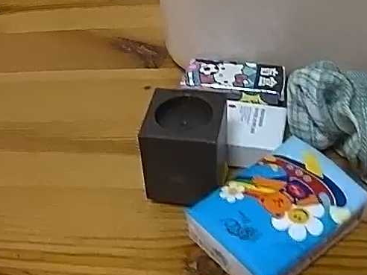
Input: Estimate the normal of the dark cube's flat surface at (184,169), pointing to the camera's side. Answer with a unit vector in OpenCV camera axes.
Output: [-0.23, 0.68, -0.69]
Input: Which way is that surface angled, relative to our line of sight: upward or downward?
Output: down
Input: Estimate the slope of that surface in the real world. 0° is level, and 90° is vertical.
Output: 89°
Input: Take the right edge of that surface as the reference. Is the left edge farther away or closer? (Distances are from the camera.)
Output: farther away
